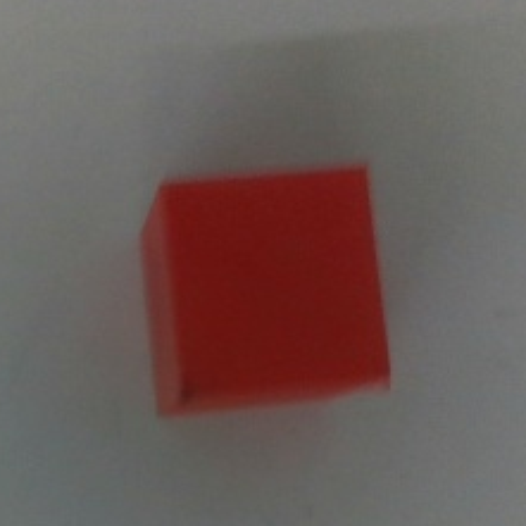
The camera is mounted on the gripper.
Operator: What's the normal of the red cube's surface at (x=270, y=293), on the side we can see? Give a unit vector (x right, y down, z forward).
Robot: x=0.21, y=-0.15, z=-0.97
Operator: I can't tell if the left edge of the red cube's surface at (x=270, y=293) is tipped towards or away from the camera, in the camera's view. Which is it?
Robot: towards the camera
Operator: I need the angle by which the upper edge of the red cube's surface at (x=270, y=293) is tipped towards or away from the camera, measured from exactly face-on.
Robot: 7 degrees away from the camera
